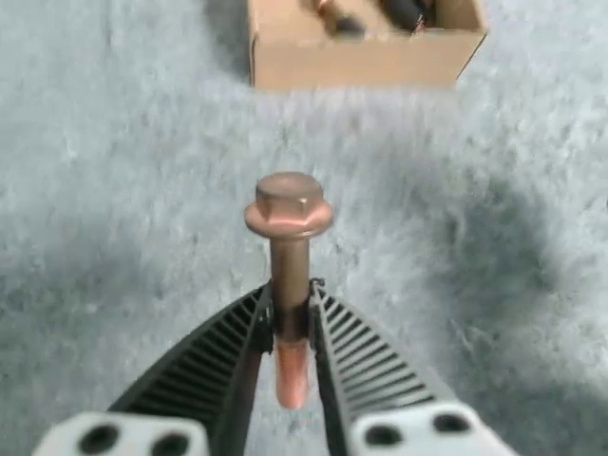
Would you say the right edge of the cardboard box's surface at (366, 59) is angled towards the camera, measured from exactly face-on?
No

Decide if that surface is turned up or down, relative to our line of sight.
Down

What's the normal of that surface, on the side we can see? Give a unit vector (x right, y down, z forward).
(0.10, 0.95, -0.30)

